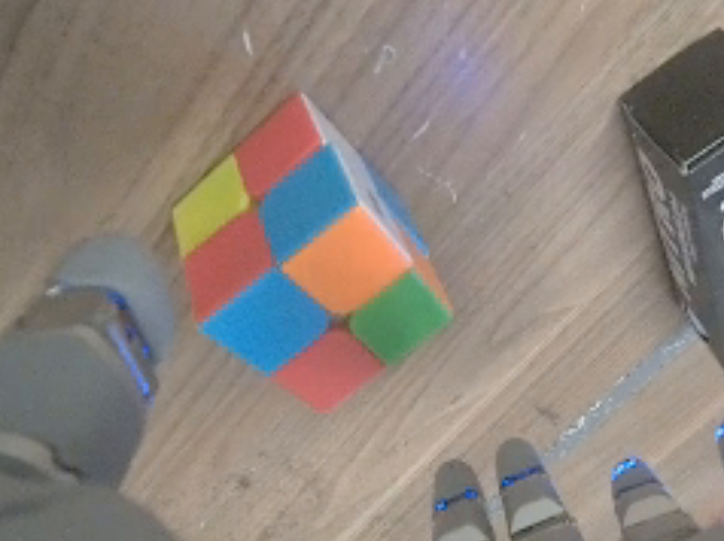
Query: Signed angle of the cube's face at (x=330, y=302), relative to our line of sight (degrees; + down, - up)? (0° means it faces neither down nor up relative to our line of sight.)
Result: 40
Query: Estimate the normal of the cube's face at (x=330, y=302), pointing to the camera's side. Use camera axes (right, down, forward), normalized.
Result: [0.25, 0.60, -0.76]
